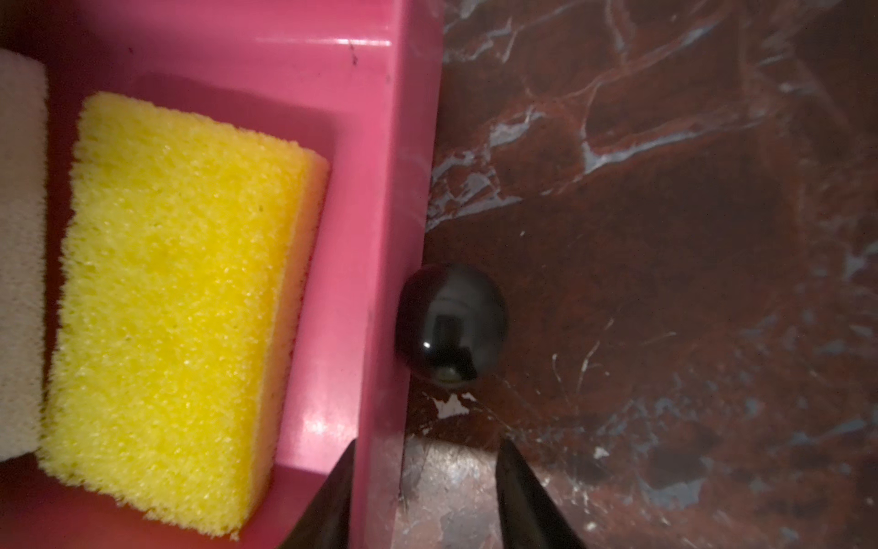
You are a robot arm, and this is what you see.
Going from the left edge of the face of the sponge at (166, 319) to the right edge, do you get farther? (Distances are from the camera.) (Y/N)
N
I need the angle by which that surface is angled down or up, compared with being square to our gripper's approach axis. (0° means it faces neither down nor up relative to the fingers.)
24° up
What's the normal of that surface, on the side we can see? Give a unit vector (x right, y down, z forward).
x=-0.08, y=0.03, z=-1.00
